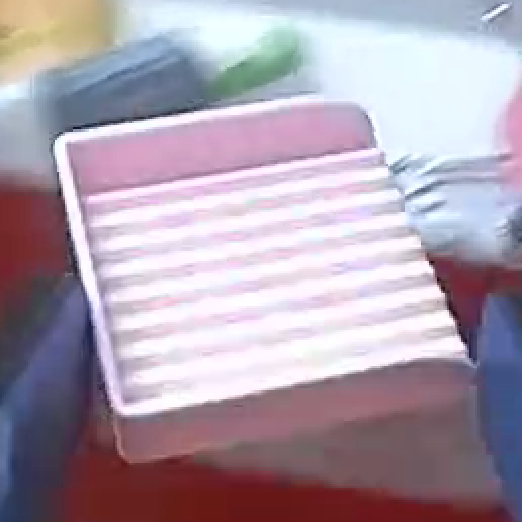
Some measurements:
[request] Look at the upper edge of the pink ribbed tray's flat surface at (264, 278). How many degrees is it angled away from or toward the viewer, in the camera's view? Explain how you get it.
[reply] Normal (right, down, forward): [-0.02, -0.70, -0.71]
Result: 44 degrees away from the viewer
